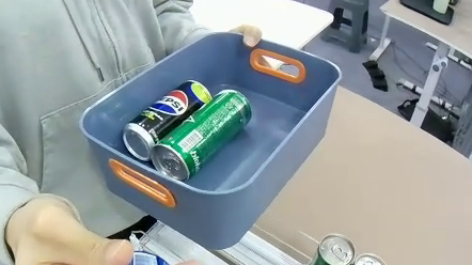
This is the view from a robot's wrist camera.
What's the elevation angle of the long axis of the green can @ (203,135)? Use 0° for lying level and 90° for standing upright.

1°

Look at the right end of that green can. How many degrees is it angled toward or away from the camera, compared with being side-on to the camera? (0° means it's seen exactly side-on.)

38° away

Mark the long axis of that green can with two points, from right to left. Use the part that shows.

(246,97) and (161,173)

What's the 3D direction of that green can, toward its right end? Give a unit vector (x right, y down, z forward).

(0.55, -0.53, 0.65)

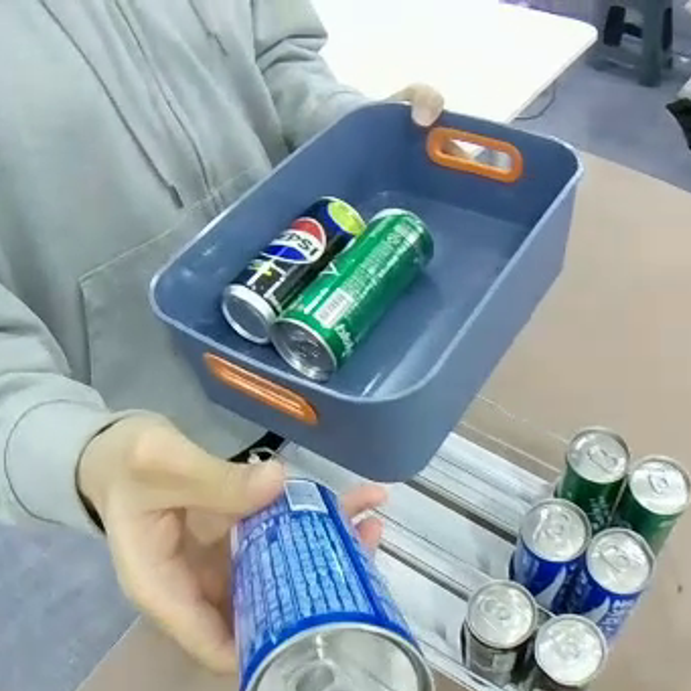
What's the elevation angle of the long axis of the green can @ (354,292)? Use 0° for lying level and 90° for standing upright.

1°

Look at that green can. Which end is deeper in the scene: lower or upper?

upper

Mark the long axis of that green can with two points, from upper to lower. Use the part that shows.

(417,218) and (291,366)

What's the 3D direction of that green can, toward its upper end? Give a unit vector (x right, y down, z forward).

(0.54, -0.67, 0.52)

